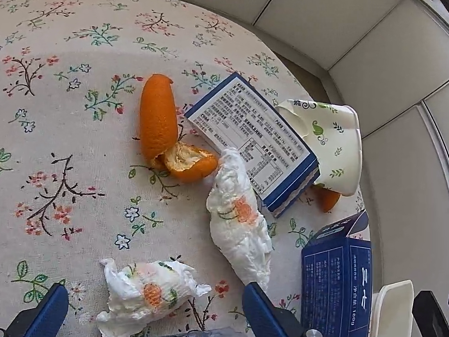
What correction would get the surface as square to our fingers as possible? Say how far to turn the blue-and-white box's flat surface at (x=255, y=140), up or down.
Turn it down by 8°
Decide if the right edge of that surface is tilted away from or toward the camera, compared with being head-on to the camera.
Away
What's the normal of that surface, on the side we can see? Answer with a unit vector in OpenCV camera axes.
(0.09, -0.11, -0.99)
